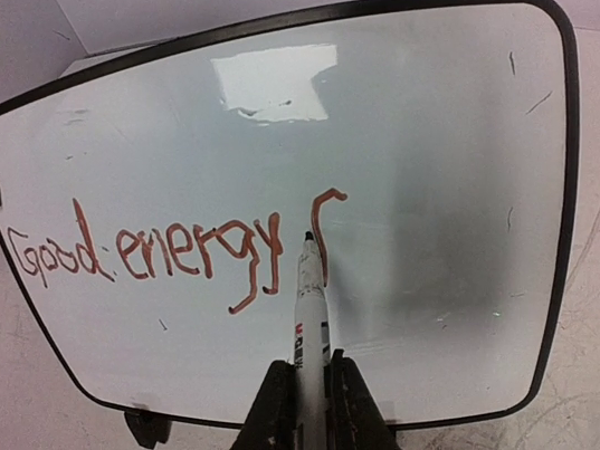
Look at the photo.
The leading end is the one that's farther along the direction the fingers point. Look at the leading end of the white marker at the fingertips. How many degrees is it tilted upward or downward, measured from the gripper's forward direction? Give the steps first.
Ends: upper x=310, y=232; lower x=313, y=449
Axis, lower to upper (right, down, forward): [0.02, -0.43, 0.90]
Fingers: [0.02, -0.54, 0.84]
Result: 7 degrees down
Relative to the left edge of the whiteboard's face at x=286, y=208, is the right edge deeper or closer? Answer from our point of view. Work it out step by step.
Normal (right, down, forward): [-0.17, 0.42, -0.89]
Result: Closer
